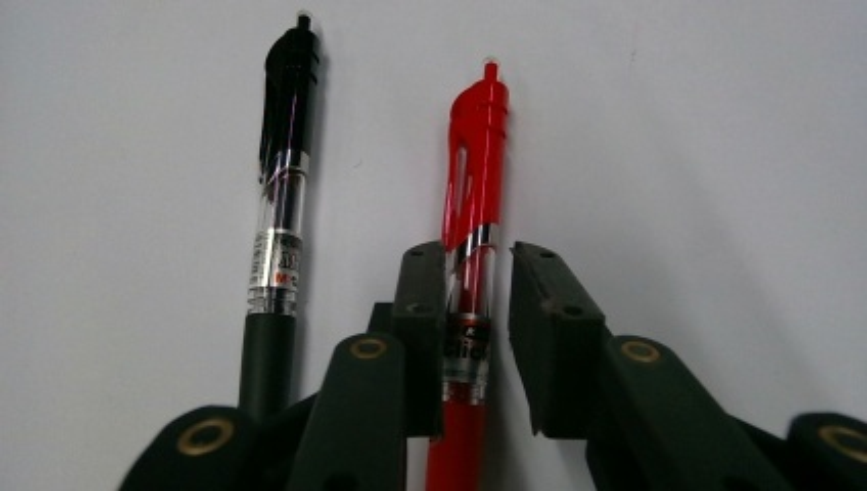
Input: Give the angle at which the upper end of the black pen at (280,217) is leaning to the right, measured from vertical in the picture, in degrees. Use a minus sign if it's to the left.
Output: 5
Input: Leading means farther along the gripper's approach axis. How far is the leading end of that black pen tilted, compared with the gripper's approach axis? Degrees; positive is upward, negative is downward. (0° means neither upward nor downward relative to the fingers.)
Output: 52
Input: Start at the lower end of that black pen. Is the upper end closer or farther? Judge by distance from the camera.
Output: Farther
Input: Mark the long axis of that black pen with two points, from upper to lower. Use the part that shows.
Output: (298,11) and (264,418)
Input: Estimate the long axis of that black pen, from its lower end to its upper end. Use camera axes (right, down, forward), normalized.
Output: x=-0.04, y=-0.94, z=0.34
